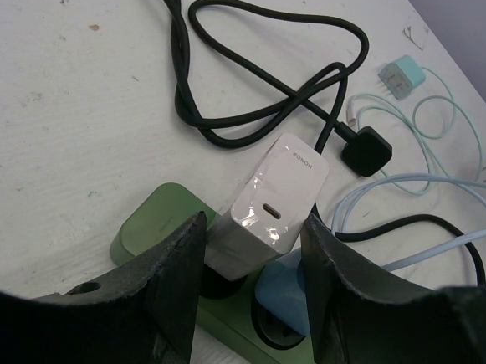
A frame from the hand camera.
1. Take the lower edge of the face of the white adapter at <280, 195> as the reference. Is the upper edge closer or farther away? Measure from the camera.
farther away
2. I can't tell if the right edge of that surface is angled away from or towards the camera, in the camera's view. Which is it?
away
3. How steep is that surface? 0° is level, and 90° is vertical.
5°
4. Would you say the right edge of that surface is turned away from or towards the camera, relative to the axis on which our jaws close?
away
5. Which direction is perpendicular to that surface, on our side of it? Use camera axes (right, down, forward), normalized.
x=0.33, y=-0.42, z=-0.85
